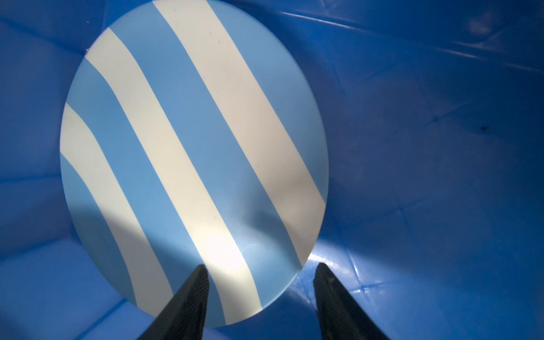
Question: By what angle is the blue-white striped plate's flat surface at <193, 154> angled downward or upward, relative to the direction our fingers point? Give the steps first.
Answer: Normal (right, down, forward): x=-0.20, y=0.10, z=-0.97
Fingers: x=-0.06, y=-0.47, z=0.88
Result: 22 deg upward

